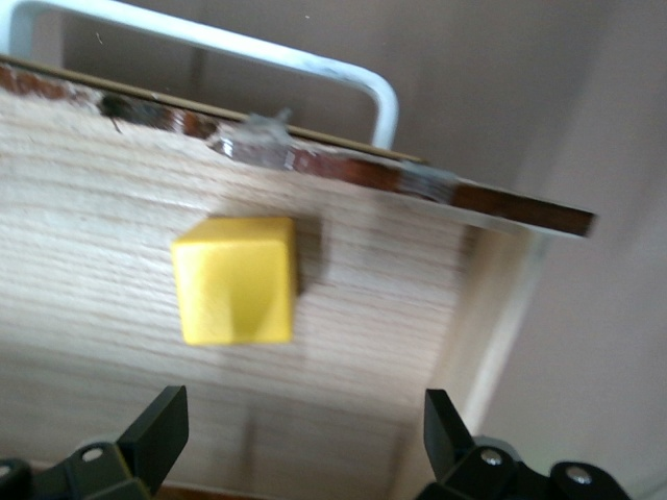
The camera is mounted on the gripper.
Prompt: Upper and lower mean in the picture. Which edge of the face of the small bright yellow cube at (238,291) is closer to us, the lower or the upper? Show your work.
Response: Normal (right, down, forward): x=0.02, y=0.27, z=-0.96
Result: Upper.

